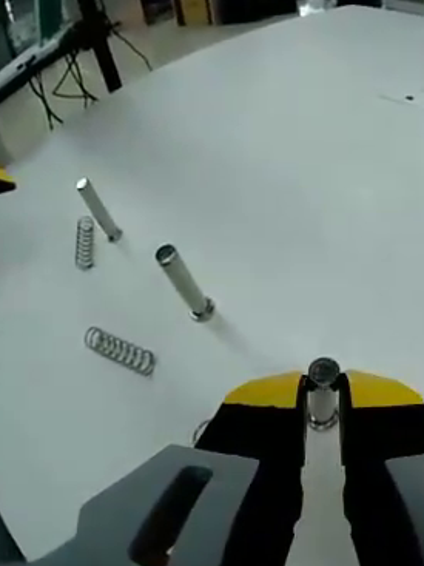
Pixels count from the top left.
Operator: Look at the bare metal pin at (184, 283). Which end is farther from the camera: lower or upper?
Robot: Lower
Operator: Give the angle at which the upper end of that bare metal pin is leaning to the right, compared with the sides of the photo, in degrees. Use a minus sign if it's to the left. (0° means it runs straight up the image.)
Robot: -34
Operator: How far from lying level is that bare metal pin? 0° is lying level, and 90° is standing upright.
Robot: 89 degrees
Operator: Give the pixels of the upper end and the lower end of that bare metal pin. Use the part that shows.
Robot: (161, 247) and (209, 318)
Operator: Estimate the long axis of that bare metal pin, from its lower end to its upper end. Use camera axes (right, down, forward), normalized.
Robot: [-0.31, -0.55, -0.78]
